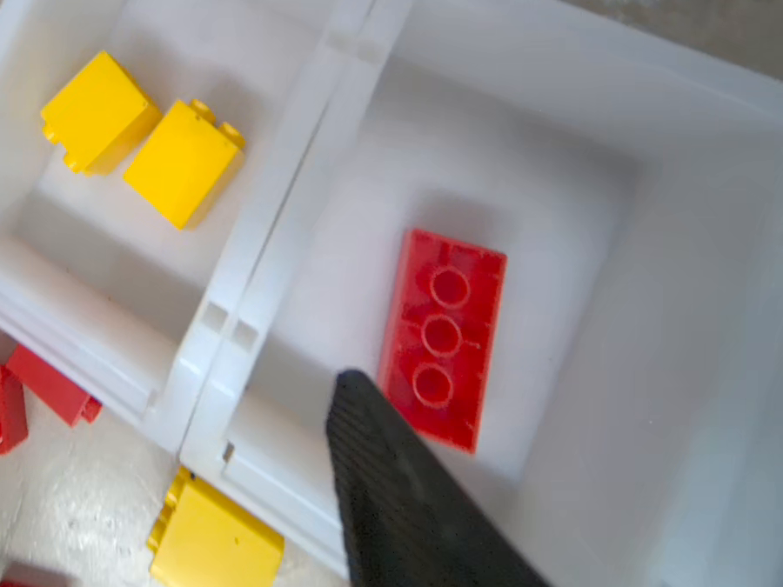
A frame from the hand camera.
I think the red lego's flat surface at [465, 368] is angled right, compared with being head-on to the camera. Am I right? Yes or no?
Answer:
Yes.
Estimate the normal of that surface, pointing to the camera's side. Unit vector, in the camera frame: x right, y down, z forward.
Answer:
(0.10, 0.04, -0.99)
